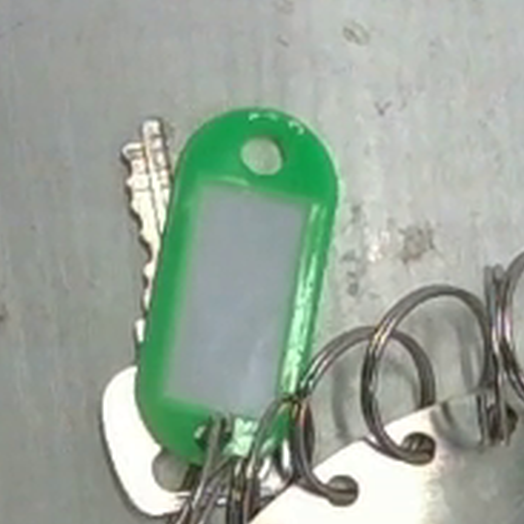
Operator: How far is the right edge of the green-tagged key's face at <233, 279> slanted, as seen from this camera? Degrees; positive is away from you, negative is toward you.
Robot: 3
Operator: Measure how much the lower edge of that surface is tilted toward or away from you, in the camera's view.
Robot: 14 degrees toward
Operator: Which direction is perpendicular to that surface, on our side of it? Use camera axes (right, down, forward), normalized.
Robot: (0.08, -0.25, -0.97)
